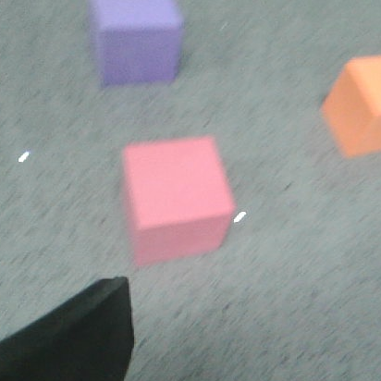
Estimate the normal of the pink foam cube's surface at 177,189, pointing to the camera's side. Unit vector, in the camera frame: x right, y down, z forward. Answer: [0.11, -0.51, -0.85]
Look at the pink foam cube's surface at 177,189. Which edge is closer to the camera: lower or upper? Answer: Lower
